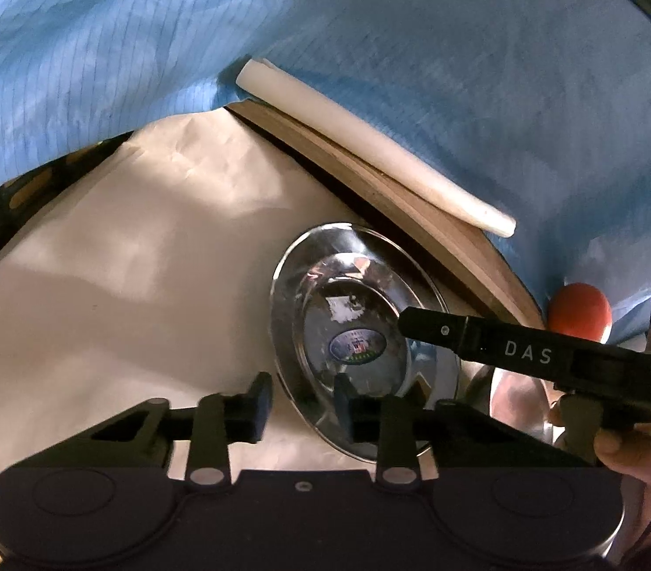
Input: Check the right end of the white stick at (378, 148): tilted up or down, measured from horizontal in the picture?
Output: down
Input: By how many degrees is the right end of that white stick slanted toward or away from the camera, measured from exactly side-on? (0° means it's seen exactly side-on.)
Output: away from the camera by 24°
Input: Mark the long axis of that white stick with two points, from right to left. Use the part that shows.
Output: (504, 244) and (239, 74)
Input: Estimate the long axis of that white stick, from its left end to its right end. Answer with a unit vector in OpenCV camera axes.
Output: x=0.85, y=0.37, z=0.38
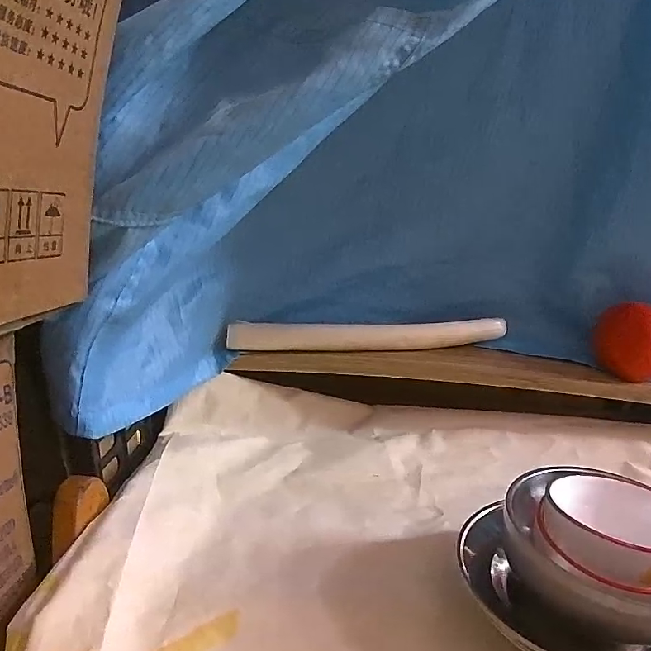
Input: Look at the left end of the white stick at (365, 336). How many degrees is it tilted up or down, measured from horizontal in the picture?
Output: down by 1°
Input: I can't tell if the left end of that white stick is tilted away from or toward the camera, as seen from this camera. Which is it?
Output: toward the camera
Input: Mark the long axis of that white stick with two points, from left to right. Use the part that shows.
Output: (226, 342) and (505, 337)
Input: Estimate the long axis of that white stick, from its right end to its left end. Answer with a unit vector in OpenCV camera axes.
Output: x=-0.99, y=0.01, z=-0.16
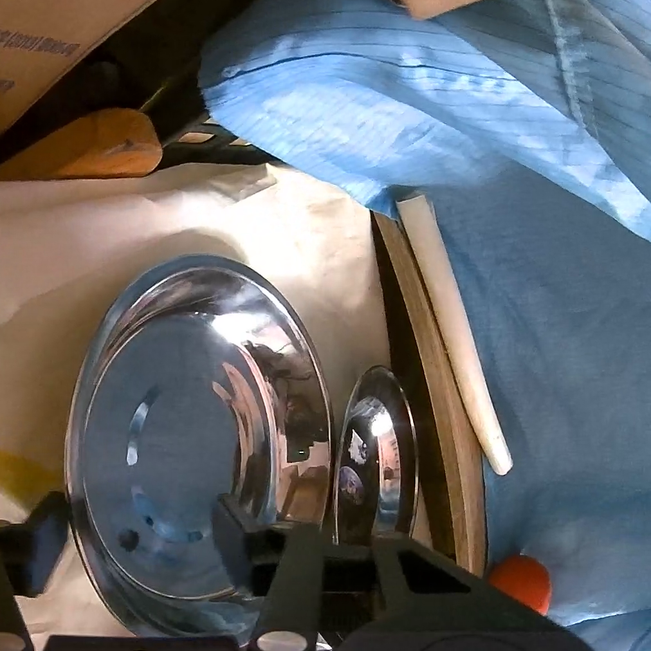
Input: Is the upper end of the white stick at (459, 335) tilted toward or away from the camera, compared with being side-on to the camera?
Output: toward the camera
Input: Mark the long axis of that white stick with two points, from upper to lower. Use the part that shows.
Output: (403, 200) and (496, 477)
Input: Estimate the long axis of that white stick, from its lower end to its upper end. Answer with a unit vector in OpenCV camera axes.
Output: x=-0.43, y=-0.84, z=-0.34
